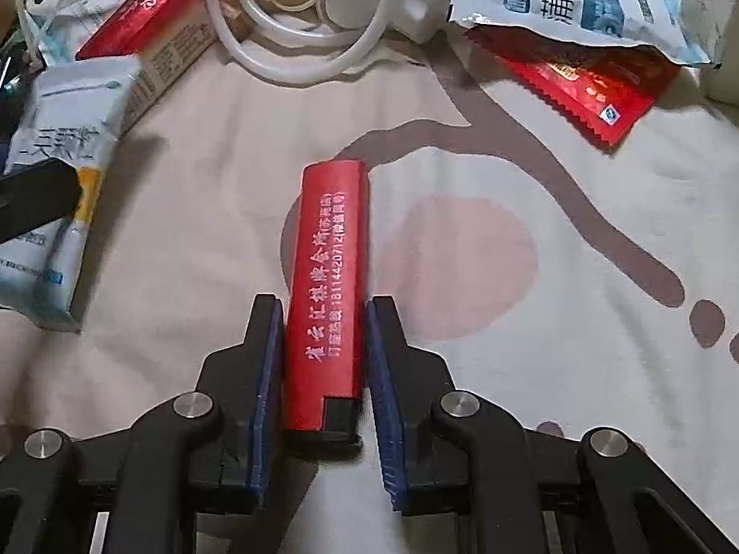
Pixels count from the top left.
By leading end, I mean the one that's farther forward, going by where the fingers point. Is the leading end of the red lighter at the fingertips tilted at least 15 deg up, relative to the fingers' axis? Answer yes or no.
Yes.
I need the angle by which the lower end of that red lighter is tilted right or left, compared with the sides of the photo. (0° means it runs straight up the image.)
Left by 3 deg.
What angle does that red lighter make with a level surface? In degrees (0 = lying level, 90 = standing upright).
1 deg.
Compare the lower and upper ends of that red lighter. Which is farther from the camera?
Upper.
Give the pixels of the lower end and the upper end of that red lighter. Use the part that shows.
(321, 458) and (335, 158)
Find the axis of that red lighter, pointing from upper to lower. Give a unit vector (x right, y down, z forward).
x=0.00, y=0.91, z=-0.42
